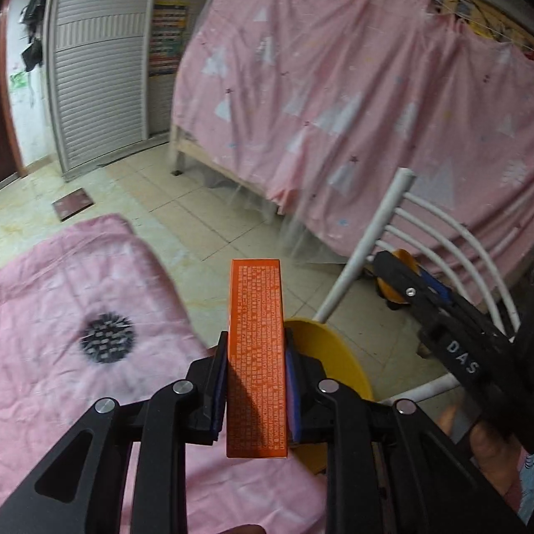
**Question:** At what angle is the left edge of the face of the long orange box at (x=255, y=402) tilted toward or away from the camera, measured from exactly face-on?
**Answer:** toward by 4°

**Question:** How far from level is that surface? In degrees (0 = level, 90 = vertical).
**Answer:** 10°

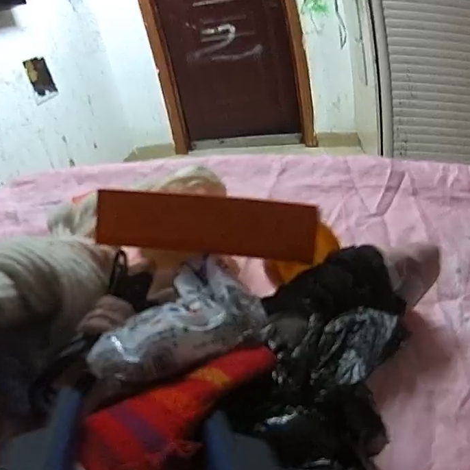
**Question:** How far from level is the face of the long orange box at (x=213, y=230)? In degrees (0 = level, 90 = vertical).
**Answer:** 58°

